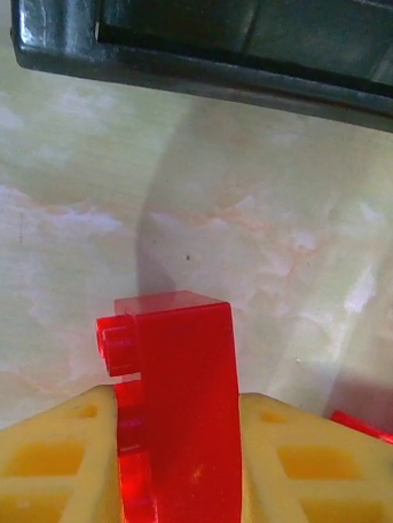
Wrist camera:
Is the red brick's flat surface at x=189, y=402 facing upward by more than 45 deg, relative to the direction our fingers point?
no
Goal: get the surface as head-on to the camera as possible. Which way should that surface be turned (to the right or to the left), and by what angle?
turn it 19 deg to the left
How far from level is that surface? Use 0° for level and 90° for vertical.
5 deg
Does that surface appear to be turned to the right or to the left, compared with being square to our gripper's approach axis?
to the right
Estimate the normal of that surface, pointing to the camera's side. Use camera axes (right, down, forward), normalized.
(0.33, -0.08, -0.94)
